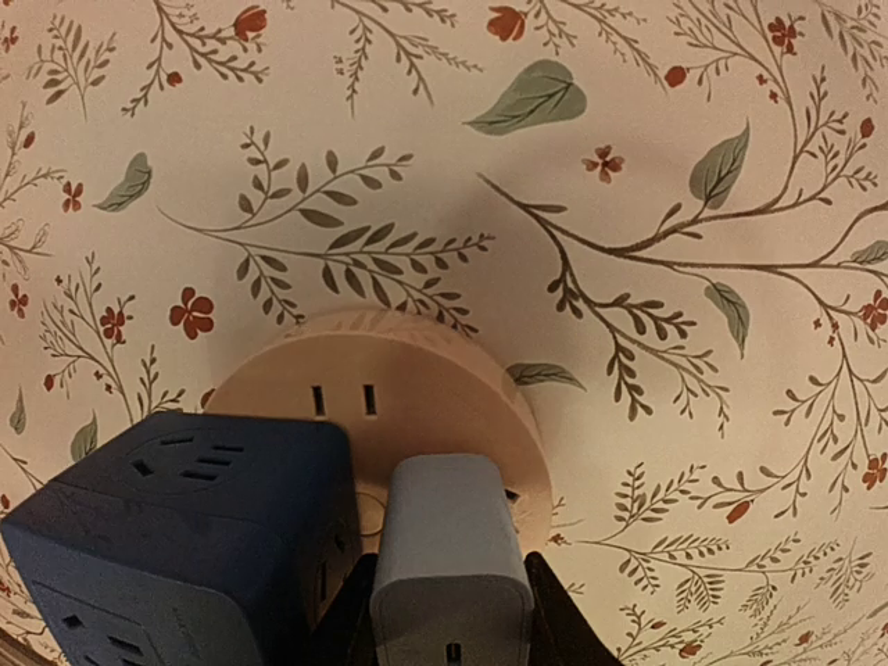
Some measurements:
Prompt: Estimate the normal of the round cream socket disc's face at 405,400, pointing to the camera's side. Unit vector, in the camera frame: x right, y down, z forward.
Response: (-0.01, 0.19, -0.98)

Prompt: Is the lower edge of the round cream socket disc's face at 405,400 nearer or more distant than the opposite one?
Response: more distant

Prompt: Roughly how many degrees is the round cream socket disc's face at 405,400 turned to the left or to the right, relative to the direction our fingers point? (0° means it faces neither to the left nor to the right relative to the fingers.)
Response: 0 degrees

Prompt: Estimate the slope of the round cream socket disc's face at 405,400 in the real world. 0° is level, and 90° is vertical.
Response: 2 degrees

